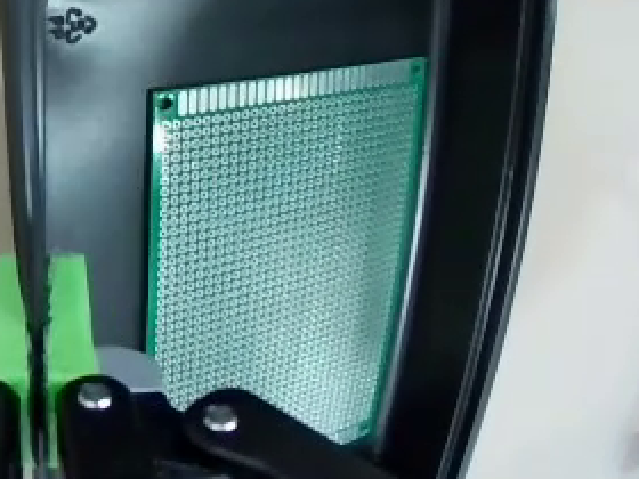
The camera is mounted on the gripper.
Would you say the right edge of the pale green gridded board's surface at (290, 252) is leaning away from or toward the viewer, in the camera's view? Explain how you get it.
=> Normal (right, down, forward): x=0.56, y=0.39, z=-0.73
Result: Away.
